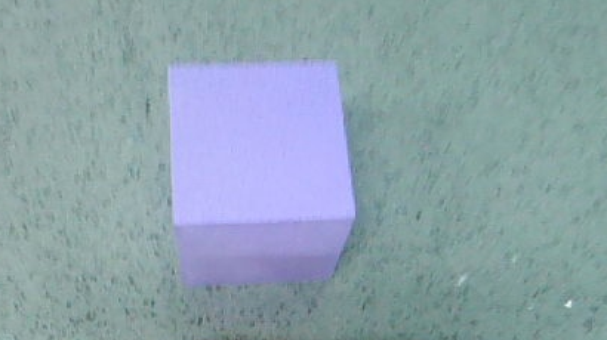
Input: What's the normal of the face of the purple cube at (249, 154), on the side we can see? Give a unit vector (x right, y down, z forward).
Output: [0.08, -0.47, -0.88]
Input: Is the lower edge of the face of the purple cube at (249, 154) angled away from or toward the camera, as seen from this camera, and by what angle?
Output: Toward by 29 degrees.
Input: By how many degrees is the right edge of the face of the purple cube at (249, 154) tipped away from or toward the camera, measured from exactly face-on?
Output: Away by 1 degree.
